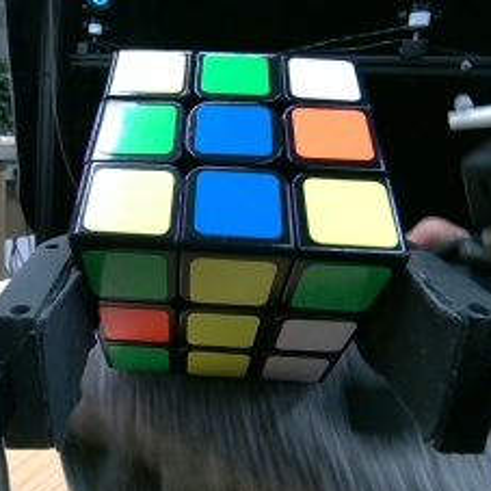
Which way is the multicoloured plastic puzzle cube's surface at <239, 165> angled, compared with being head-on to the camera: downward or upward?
up

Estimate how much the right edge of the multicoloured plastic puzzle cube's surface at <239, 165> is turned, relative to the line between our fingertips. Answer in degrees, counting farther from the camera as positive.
-1

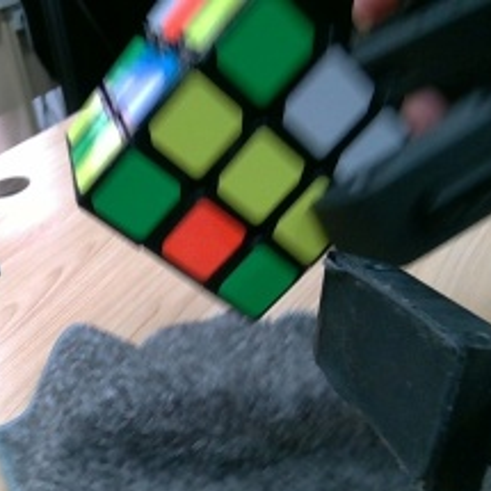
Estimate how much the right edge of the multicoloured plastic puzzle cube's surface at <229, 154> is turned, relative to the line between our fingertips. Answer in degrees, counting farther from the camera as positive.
3

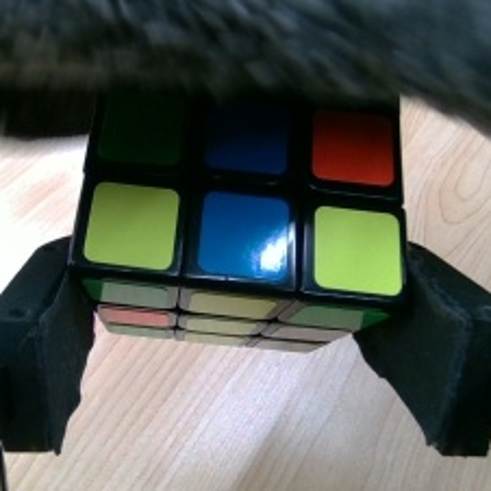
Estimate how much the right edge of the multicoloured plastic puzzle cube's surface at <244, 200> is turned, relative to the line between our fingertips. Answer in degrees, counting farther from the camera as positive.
1

